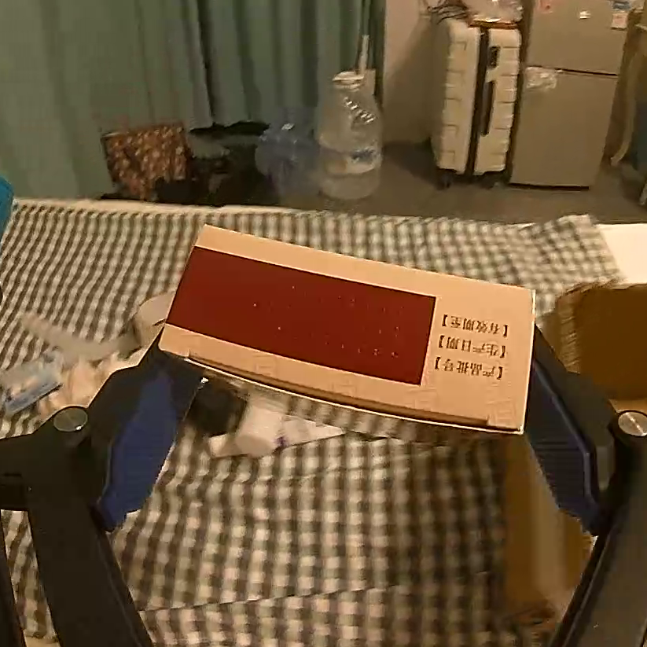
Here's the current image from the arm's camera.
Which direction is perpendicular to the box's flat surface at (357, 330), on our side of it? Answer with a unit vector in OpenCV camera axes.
[-0.04, -0.33, -0.94]

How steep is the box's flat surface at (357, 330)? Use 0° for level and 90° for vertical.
23°

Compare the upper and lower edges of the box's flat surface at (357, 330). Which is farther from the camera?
upper

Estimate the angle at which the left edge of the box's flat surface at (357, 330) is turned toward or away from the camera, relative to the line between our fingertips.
0°

